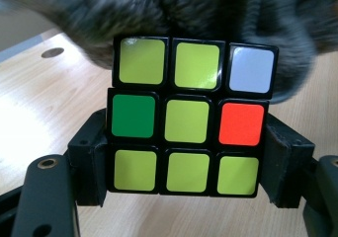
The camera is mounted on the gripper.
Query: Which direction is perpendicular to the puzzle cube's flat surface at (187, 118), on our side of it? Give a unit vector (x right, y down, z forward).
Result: [0.07, 0.14, -0.99]
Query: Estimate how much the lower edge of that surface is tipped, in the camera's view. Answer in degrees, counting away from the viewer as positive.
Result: 9
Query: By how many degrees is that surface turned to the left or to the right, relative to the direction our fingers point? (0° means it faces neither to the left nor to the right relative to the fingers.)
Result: 1° right
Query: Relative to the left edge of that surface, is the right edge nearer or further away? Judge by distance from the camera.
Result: further away
